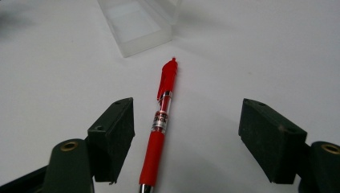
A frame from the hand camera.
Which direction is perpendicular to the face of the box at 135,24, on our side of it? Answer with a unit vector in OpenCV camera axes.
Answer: [-0.14, -0.63, -0.76]
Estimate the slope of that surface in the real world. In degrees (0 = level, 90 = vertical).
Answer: 0°.
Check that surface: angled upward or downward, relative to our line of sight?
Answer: Up.
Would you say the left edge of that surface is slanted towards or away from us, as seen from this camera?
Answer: Away.
